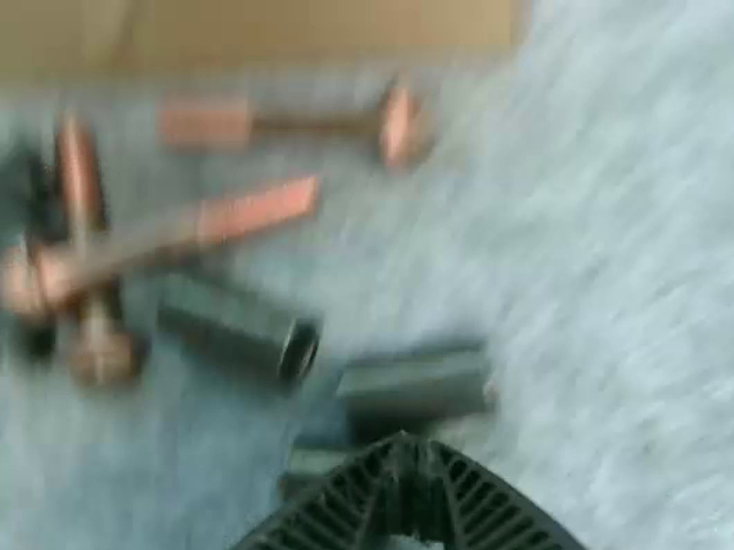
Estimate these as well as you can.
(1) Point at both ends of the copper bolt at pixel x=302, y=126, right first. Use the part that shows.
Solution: x=432, y=128 and x=157, y=124
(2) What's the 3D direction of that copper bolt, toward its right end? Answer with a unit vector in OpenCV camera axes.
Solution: [0.91, 0.07, -0.42]
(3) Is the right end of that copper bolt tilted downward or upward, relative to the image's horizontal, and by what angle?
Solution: Down by 1°.
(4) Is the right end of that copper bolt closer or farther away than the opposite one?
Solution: Closer.
